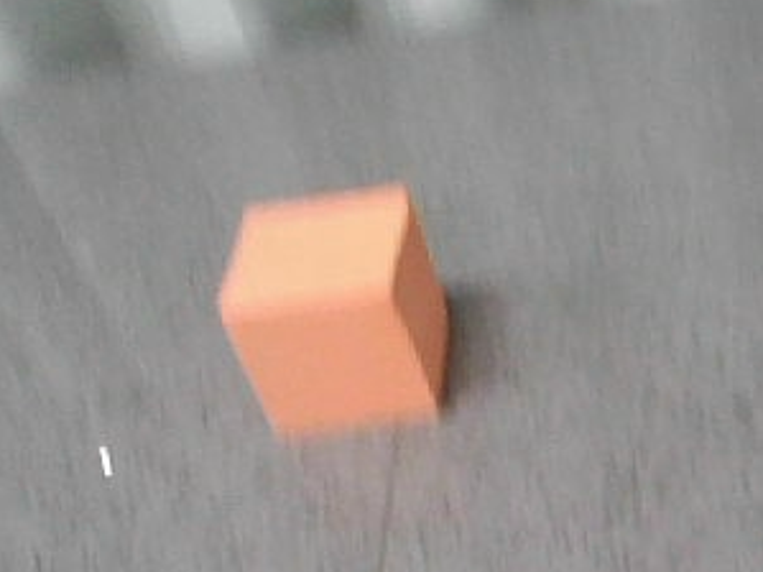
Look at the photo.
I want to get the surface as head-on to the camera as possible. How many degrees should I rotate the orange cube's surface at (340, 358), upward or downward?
Turn it 42 deg up.
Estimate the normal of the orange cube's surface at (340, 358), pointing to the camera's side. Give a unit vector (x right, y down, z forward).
x=-0.07, y=0.62, z=-0.78
